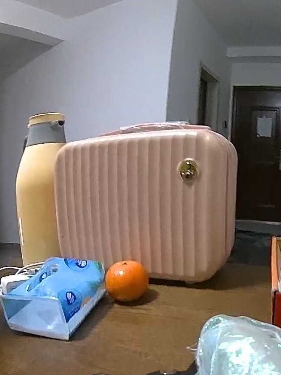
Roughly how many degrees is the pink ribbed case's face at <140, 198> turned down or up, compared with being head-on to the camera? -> Down by 7°
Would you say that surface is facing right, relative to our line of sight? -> No
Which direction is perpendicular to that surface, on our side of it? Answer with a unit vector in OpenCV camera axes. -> x=-0.45, y=0.08, z=-0.89
